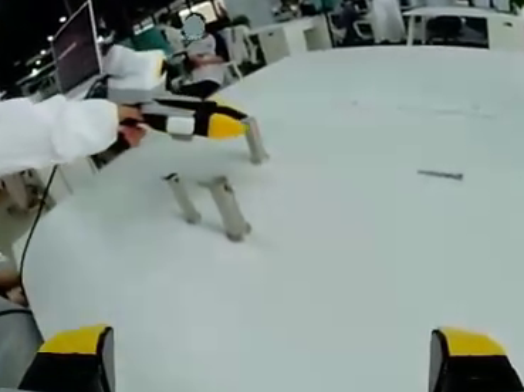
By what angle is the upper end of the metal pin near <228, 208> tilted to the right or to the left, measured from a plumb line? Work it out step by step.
Ends: upper <215, 176>; lower <242, 240>
Axis, lower to upper (right, down, forward): [-0.27, -0.81, -0.52]
Up: [-0.27, -0.80, -0.54]
Result: Right by 1°
